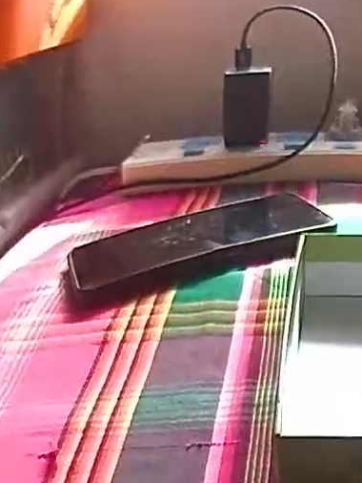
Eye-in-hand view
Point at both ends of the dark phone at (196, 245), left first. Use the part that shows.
(65, 288) and (330, 213)
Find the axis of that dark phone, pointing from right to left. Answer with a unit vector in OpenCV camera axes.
[-0.94, 0.23, -0.24]
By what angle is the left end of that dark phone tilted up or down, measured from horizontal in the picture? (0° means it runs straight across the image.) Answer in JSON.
{"direction": "down", "degrees": 16}
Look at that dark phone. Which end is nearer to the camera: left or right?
left
